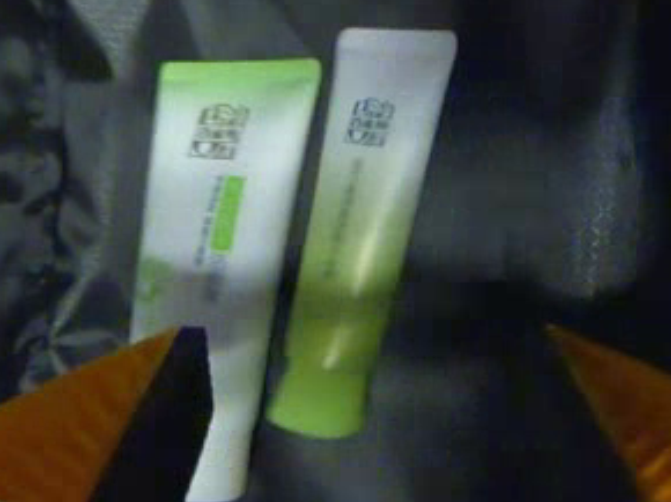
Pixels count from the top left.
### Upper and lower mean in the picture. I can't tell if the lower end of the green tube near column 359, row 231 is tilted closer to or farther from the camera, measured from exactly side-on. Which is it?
farther

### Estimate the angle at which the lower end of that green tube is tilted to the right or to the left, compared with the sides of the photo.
left by 13 degrees

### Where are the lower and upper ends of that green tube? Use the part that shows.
column 308, row 435 and column 406, row 24

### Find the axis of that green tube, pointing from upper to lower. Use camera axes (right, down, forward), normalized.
[-0.20, 0.95, 0.23]

